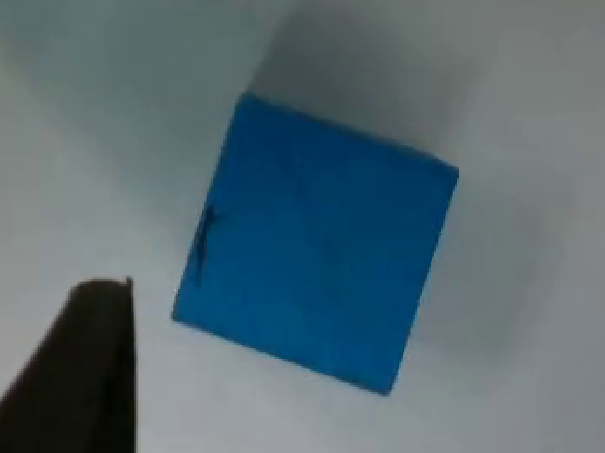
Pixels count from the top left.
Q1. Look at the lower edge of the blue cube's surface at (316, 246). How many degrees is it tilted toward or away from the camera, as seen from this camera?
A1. Away from the camera by 8°

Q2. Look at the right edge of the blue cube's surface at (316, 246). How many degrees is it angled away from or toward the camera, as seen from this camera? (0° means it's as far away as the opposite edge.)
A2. Away from the camera by 2°

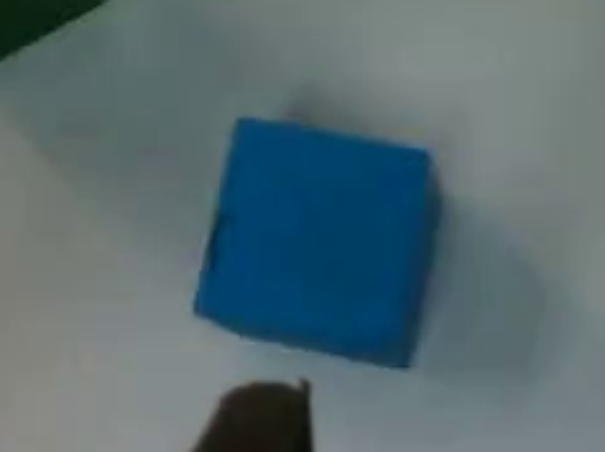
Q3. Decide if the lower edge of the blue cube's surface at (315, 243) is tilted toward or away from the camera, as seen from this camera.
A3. Toward the camera

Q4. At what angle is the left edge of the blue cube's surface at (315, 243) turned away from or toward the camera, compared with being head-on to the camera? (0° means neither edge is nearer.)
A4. Away from the camera by 7°

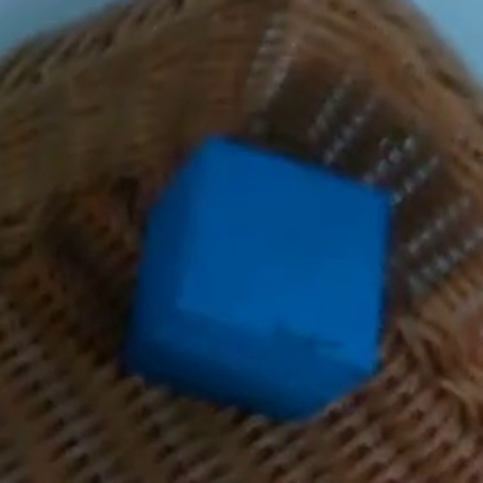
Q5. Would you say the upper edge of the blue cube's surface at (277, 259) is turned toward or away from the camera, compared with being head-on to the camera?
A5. Away from the camera

